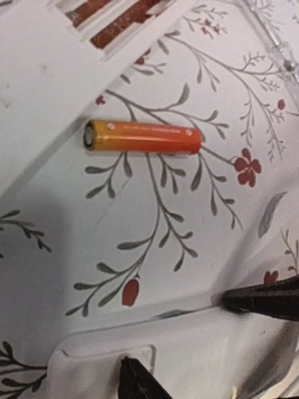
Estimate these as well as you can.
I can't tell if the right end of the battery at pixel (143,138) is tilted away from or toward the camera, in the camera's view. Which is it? Away from the camera.
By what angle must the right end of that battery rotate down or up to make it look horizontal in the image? Turn it up by 4°.
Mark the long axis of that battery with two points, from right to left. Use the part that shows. (202,143) and (83,134)
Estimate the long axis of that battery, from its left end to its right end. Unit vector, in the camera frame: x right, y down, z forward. [0.84, -0.02, 0.54]
